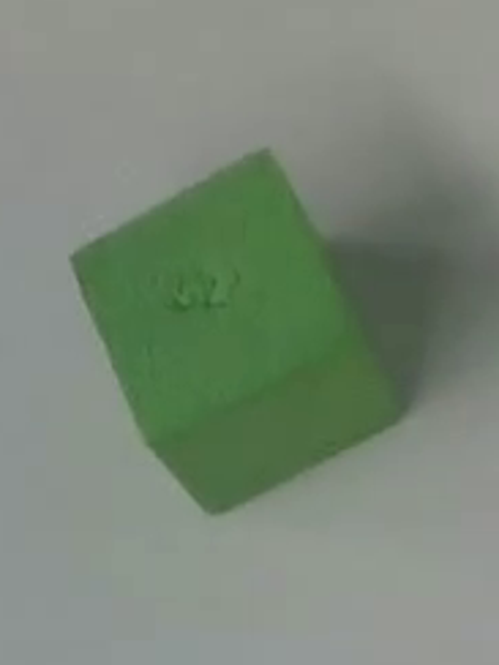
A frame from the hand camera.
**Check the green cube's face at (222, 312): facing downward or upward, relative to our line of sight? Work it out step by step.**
Normal (right, down, forward): [-0.24, -0.38, -0.89]
Result: upward

